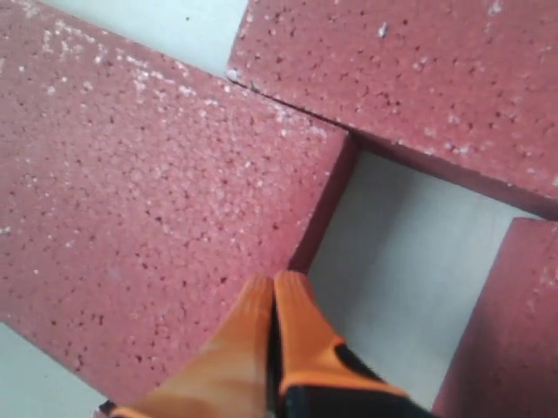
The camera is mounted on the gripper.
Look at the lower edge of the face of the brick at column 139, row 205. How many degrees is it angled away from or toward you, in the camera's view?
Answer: 1° toward me.
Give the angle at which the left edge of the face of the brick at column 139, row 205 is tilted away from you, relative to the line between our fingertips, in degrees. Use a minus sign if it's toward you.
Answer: 17
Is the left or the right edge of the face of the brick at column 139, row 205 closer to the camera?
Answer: The right edge.
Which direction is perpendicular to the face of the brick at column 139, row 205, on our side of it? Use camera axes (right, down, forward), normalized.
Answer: [-0.27, -0.01, -0.96]
